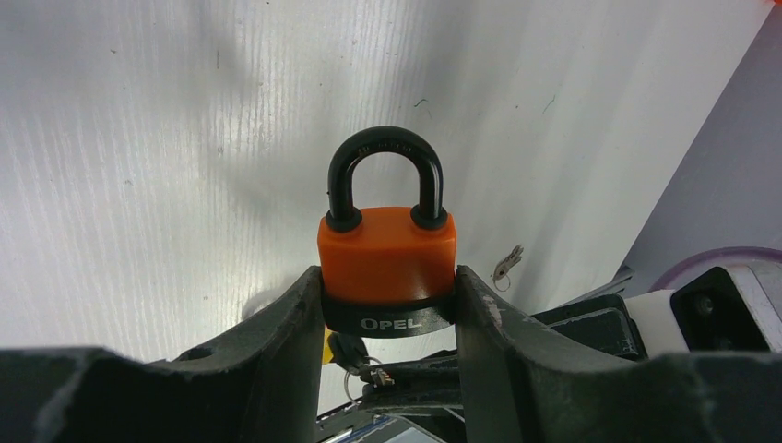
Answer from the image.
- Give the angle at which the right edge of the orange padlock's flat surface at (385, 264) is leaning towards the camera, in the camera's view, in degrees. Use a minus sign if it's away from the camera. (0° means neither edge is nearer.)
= -3
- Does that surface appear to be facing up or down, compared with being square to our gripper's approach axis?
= Up
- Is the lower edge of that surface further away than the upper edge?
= Yes
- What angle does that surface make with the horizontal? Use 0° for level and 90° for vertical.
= 31 degrees
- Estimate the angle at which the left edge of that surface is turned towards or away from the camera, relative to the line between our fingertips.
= 4 degrees towards
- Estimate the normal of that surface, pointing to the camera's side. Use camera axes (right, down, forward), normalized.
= (0.05, 0.46, -0.89)
